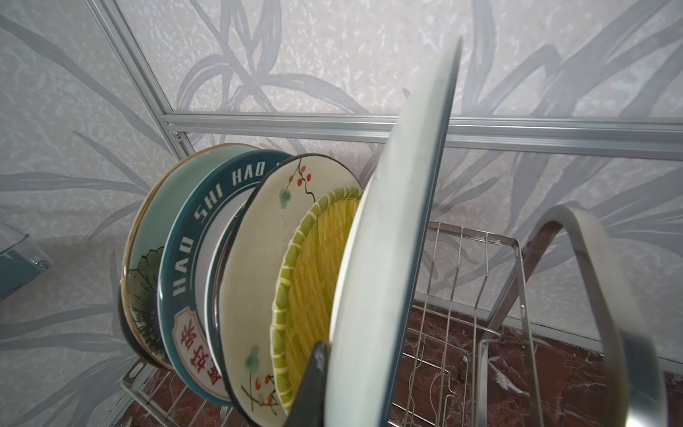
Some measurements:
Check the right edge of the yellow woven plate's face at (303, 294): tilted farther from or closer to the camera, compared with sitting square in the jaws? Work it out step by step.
Normal (right, down, forward): (0.89, -0.02, -0.46)
Line between the fingertips: (1.00, 0.00, 0.05)
Result: Farther from the camera
